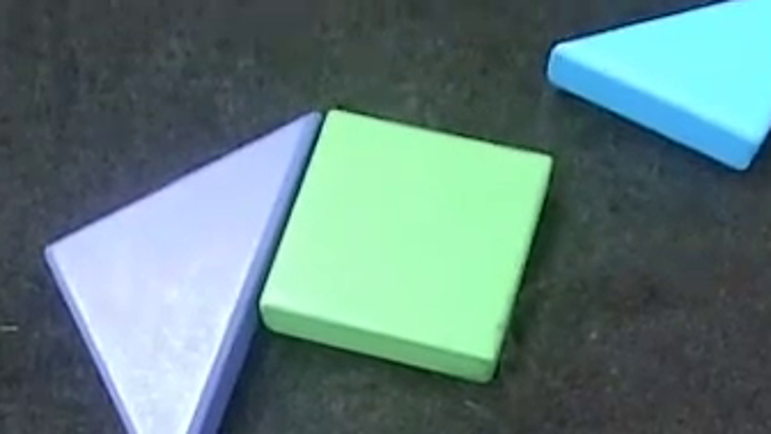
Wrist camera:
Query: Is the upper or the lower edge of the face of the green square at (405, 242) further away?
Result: Upper.
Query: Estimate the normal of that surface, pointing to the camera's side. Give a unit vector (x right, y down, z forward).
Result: x=-0.01, y=-0.46, z=-0.89
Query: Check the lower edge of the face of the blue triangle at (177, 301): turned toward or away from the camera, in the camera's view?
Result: Toward.
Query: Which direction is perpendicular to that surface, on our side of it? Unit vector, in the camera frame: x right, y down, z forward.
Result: x=-0.04, y=-0.47, z=-0.88
